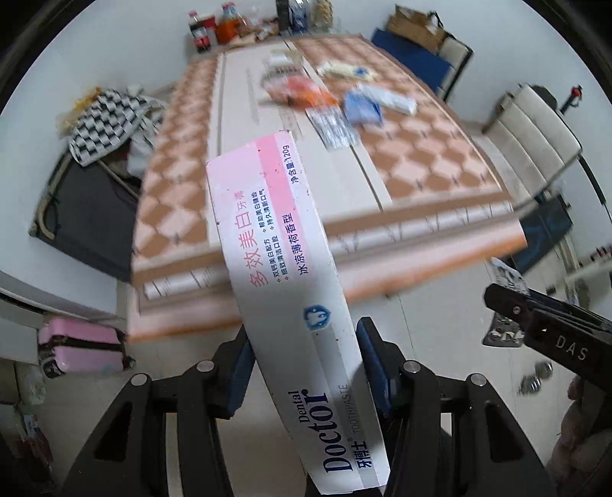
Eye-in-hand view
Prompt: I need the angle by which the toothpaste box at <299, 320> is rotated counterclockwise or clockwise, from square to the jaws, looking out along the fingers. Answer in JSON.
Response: {"direction": "CCW", "degrees": 18}

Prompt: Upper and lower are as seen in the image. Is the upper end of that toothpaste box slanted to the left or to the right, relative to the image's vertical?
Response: Left

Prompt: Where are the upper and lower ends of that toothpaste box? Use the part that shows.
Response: <249, 138> and <358, 494>

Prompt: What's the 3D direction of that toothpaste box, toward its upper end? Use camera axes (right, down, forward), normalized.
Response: [-0.28, -0.96, 0.09]

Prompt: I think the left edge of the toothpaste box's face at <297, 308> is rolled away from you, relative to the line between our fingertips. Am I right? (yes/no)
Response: Yes

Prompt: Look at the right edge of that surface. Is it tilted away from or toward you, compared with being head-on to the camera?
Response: Toward

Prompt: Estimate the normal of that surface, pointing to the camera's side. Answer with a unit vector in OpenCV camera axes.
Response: [-0.13, -0.05, -0.99]

